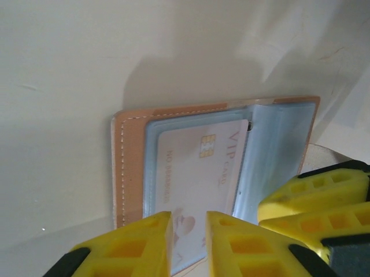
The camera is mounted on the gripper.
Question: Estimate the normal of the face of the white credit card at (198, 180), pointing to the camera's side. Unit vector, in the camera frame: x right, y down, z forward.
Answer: (0.57, 0.33, -0.75)

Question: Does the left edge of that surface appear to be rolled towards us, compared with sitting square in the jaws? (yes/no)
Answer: Yes.

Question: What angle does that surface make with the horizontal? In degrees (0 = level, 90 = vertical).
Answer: 1°.

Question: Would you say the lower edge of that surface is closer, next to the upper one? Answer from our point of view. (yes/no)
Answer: No.

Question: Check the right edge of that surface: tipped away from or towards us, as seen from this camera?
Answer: Away from us.

